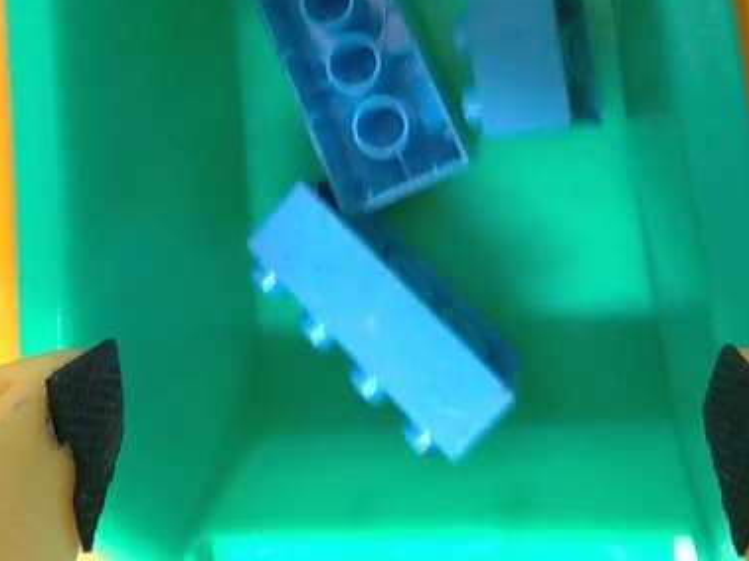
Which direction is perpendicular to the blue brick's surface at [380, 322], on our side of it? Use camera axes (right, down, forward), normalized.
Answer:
[-0.22, 0.12, -0.97]
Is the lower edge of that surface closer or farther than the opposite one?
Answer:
Farther
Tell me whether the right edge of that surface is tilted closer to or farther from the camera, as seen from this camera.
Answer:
Closer
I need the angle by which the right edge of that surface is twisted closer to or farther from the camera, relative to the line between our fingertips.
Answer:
Closer by 11°
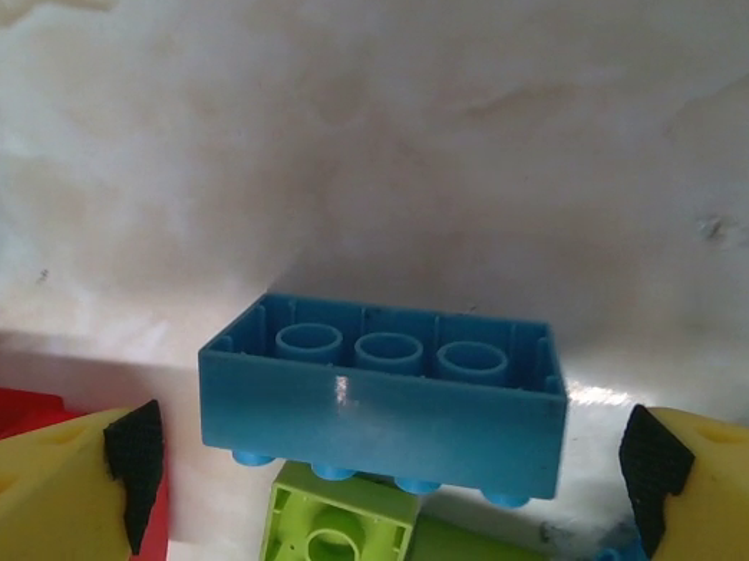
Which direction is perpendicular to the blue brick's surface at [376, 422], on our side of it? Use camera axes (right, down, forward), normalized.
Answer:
[-0.19, 0.29, -0.94]
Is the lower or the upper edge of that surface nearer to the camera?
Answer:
Upper
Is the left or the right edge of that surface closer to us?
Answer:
Right
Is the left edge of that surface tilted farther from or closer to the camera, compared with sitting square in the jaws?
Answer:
Farther
